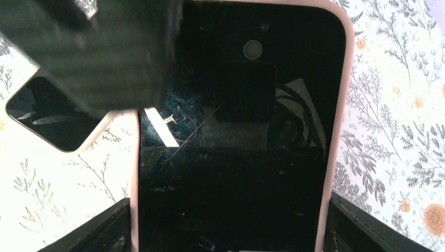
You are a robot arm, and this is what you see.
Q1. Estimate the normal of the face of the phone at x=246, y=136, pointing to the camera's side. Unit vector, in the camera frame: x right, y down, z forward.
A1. x=-0.02, y=0.11, z=-0.99

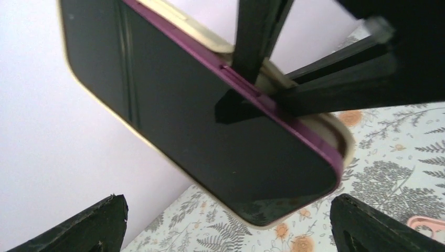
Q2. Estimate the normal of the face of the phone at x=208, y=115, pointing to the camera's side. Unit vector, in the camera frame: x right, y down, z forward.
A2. x=-0.49, y=0.50, z=-0.72

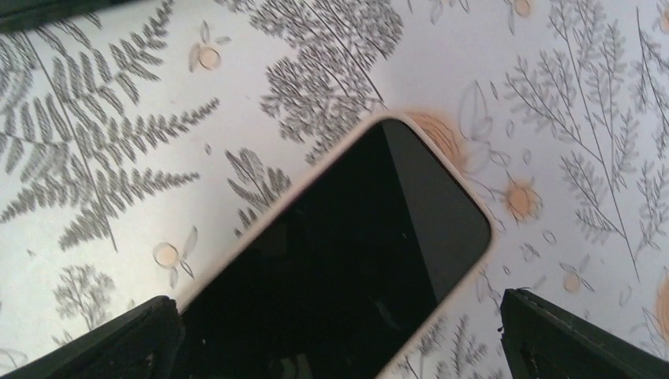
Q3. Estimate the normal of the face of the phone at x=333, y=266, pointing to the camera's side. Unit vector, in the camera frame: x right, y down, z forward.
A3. x=0.23, y=0.00, z=-0.97

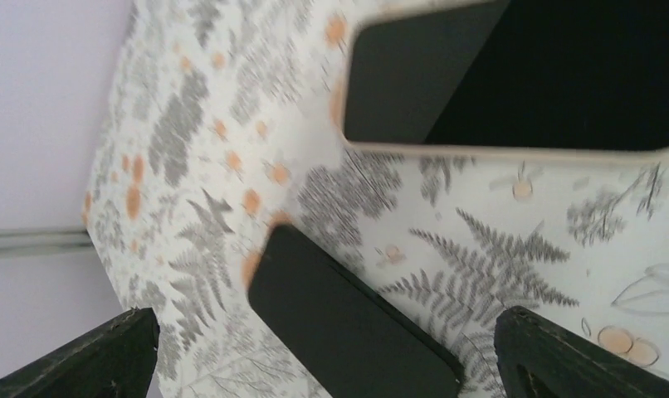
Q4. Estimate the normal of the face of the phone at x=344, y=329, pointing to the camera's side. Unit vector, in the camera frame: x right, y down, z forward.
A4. x=-0.58, y=-0.02, z=-0.81

